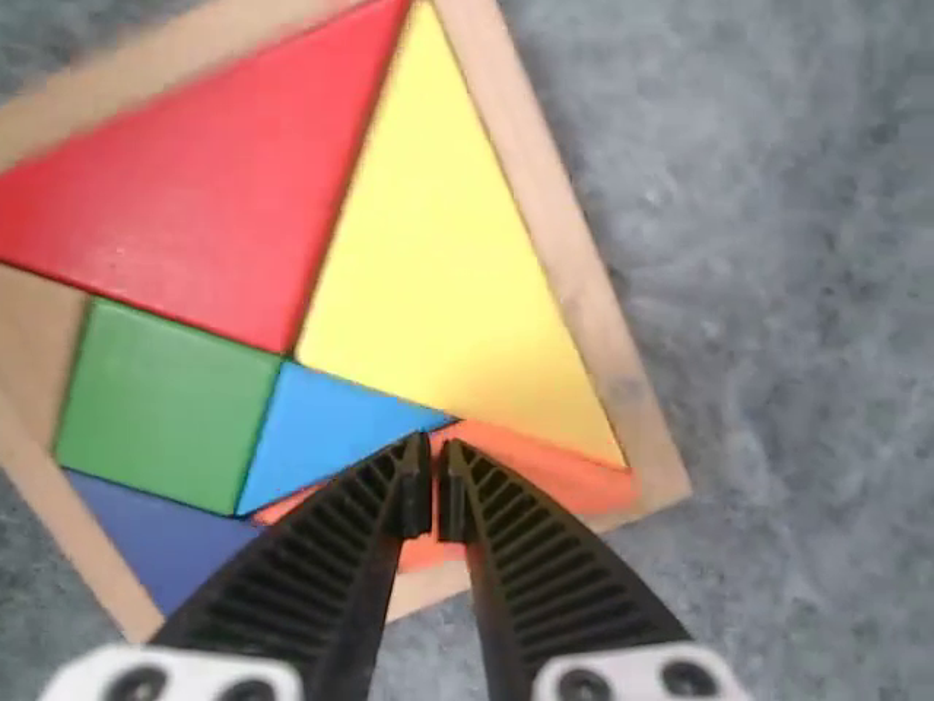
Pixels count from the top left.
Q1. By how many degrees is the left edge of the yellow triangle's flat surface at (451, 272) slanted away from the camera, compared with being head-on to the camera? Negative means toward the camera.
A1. -1

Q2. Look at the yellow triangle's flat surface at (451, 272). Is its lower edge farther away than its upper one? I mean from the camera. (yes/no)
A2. Yes

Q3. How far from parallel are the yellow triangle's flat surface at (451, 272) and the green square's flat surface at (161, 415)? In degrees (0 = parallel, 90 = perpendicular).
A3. 2°

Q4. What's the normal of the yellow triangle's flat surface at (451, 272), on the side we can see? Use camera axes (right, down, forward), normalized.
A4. (0.04, 0.27, -0.96)

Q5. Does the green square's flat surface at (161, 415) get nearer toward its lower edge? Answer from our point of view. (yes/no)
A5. No

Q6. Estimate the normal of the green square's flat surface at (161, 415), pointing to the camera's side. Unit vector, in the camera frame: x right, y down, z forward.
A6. (0.00, 0.28, -0.96)

